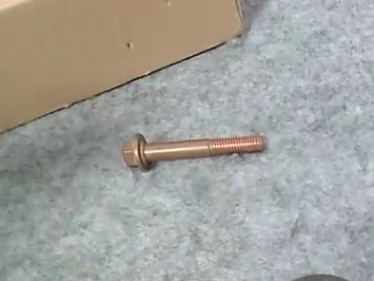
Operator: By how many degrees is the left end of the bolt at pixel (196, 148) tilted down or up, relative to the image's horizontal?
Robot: Down by 5 degrees
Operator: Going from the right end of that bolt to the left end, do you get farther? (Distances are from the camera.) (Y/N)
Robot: Y
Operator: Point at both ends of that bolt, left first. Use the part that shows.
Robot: (122, 155) and (265, 143)
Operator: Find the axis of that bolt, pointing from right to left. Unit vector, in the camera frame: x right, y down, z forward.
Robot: [-0.97, 0.12, 0.20]
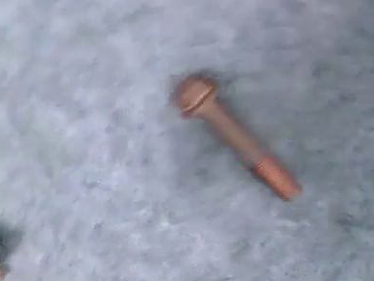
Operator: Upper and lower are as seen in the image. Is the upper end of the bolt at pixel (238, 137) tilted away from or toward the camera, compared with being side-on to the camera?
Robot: Toward the camera
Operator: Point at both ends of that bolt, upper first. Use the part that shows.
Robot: (182, 80) and (296, 197)
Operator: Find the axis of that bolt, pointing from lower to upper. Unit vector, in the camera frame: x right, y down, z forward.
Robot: [-0.65, -0.63, -0.42]
